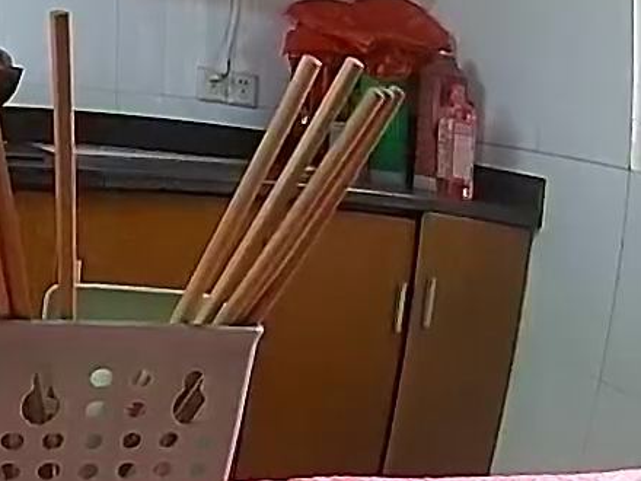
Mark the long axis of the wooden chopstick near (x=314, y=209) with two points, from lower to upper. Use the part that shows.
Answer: (x=233, y=331) and (x=390, y=86)
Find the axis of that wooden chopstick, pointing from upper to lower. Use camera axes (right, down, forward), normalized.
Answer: (-0.55, 0.78, 0.30)
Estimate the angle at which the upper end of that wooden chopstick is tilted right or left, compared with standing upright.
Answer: Right by 26 deg
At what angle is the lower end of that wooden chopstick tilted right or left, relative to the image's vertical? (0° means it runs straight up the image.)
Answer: Left by 33 deg
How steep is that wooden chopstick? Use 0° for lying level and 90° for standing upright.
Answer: 61 deg
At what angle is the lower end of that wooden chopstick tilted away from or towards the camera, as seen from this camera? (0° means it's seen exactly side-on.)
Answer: Away from the camera by 17 deg
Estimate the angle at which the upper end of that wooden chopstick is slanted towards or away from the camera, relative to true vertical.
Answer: Towards the camera by 14 deg
